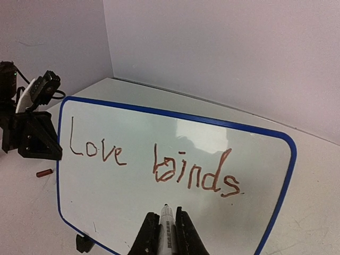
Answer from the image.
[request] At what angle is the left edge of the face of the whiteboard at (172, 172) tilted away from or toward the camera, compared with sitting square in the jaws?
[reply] 21 deg away
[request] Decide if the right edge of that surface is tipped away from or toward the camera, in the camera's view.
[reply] toward
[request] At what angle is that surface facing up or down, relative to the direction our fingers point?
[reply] 24 deg up
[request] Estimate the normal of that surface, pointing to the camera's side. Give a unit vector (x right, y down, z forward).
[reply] x=-0.34, y=0.04, z=-0.94
